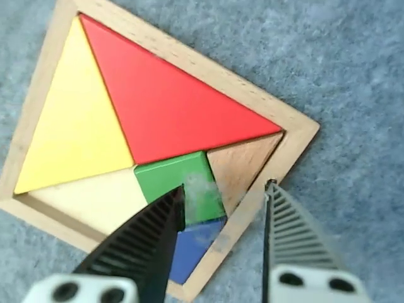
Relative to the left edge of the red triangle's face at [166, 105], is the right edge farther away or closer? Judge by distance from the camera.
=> Closer.
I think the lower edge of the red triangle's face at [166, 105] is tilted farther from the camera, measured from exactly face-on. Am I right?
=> Yes.
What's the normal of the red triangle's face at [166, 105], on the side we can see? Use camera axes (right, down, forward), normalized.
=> x=-0.11, y=0.30, z=-0.95
